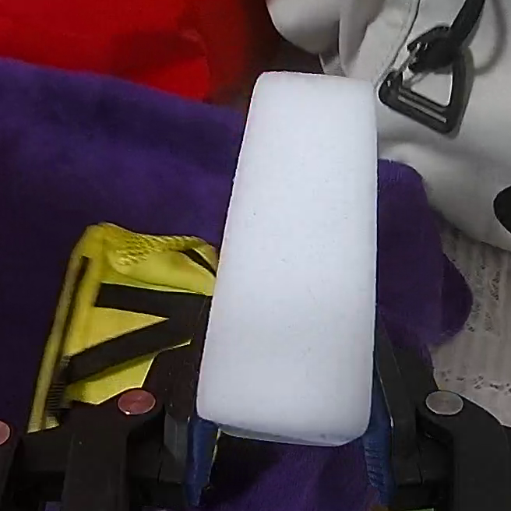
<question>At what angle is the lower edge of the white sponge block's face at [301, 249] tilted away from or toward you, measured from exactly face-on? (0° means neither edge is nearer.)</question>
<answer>24 deg toward</answer>
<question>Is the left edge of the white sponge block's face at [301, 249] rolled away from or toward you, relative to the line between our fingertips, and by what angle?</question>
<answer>3 deg away</answer>
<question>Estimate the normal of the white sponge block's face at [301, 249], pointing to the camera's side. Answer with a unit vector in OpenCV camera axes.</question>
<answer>x=-0.11, y=-0.40, z=-0.91</answer>
